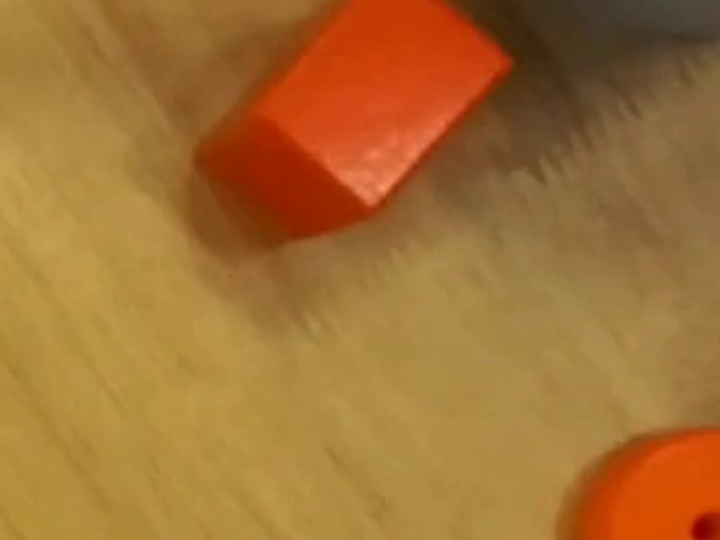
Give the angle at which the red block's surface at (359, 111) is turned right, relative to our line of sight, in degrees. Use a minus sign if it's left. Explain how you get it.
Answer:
Normal (right, down, forward): [0.35, -0.09, -0.93]
Result: 20
